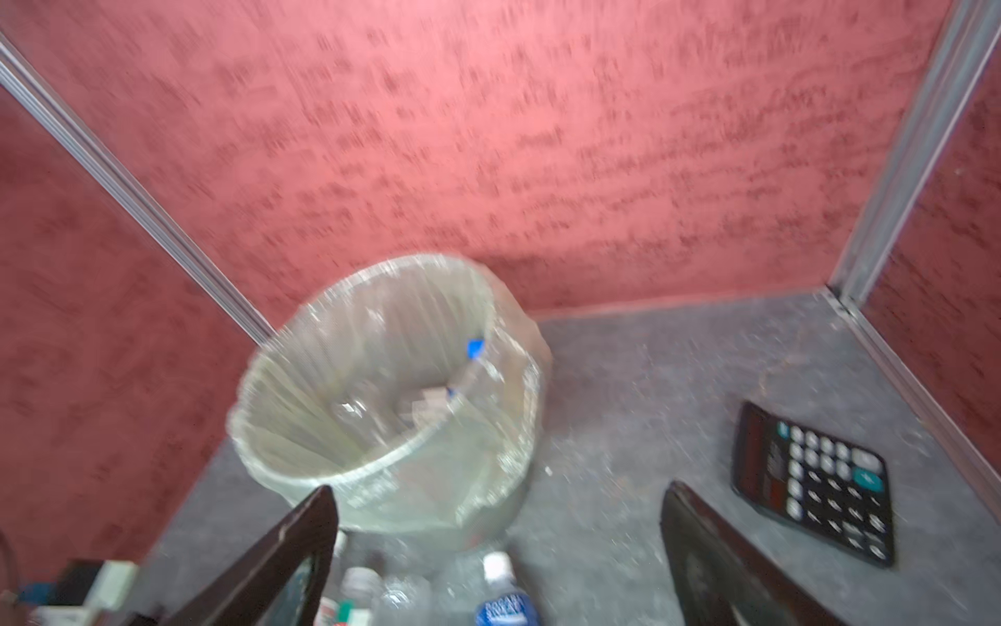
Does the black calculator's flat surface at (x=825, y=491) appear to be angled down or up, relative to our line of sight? Up.
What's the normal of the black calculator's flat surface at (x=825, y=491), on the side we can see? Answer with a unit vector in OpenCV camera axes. x=-0.14, y=-0.66, z=-0.74
